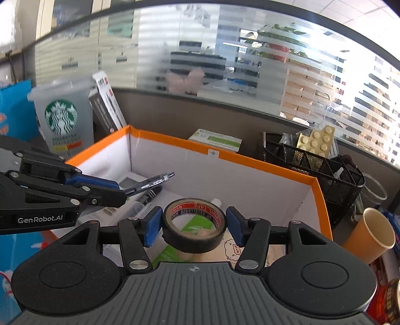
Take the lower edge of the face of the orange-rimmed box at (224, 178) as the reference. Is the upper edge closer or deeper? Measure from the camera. Closer.
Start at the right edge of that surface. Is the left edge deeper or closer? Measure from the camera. Deeper.
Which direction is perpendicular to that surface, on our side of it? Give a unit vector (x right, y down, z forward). [-0.34, 0.47, -0.81]
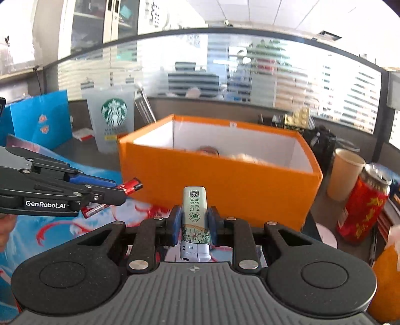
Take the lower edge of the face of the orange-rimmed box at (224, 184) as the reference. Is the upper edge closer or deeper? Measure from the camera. Closer.
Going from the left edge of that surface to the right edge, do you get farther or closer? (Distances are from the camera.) Closer.
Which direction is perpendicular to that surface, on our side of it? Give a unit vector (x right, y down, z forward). [-0.31, 0.39, -0.87]
